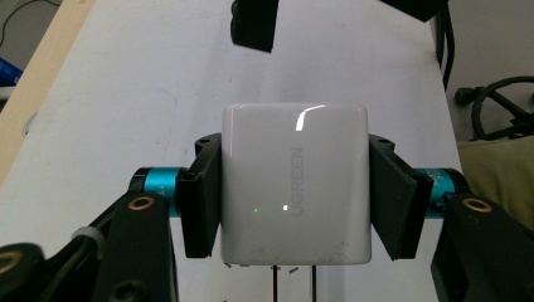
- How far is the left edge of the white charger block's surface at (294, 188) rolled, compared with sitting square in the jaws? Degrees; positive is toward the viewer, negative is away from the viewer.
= -2
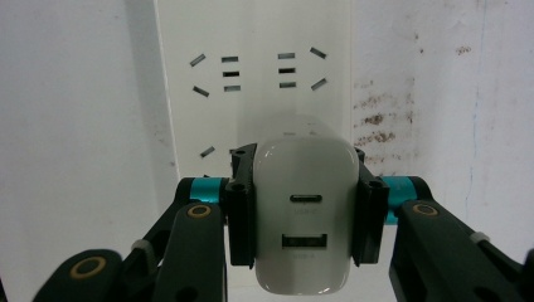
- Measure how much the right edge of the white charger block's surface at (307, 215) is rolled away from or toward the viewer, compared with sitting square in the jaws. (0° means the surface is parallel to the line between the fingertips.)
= 0°
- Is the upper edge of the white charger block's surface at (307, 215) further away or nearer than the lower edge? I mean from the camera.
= Nearer
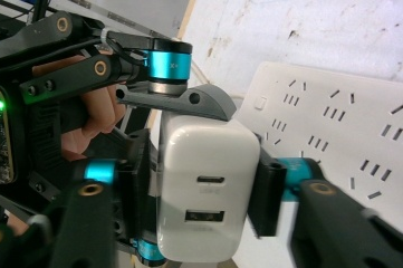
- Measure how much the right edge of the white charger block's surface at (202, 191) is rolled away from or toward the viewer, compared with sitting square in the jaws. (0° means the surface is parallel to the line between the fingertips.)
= 4° away
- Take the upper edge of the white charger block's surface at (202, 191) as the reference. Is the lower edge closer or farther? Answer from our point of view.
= Farther
